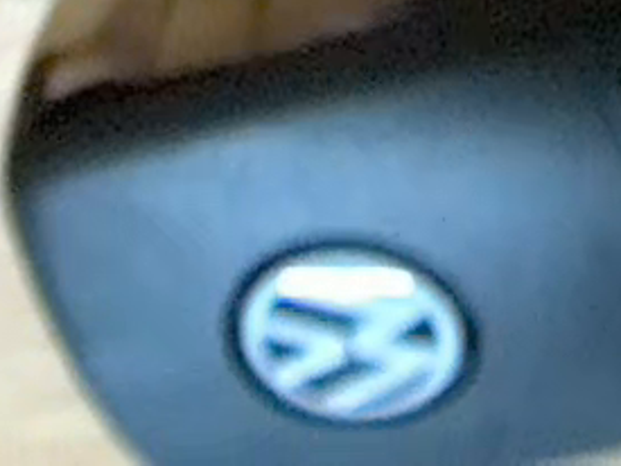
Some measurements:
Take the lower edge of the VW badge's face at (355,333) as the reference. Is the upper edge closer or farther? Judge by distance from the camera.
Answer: Closer.
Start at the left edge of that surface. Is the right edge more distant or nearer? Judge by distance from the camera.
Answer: Nearer.
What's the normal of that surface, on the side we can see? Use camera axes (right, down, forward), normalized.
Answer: [-0.12, 0.77, -0.62]
